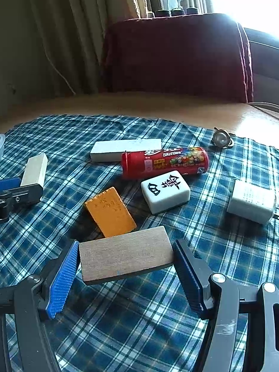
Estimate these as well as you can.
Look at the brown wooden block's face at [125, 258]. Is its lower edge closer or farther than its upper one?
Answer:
closer
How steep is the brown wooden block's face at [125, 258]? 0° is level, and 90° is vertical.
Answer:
8°
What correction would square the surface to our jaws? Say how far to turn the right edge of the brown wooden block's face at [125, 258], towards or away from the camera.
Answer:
turn it 2° away from the camera
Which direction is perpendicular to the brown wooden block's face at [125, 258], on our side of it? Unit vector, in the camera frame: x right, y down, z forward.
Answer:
(0.02, -0.67, -0.74)
